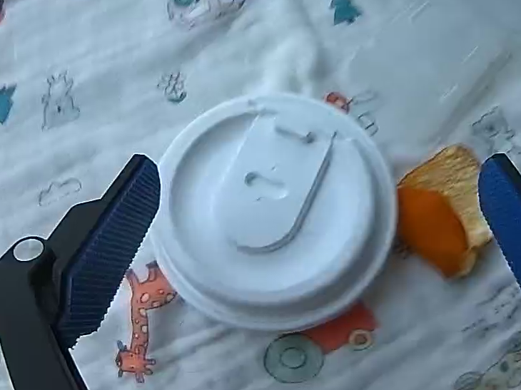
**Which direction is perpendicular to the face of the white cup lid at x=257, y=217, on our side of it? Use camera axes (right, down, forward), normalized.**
(-0.18, -0.24, -0.95)

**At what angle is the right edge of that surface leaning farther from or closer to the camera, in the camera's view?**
Closer by 11 degrees.

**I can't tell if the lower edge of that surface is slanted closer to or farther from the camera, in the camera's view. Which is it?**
Closer.

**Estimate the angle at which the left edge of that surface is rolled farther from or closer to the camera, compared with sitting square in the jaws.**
Farther by 5 degrees.

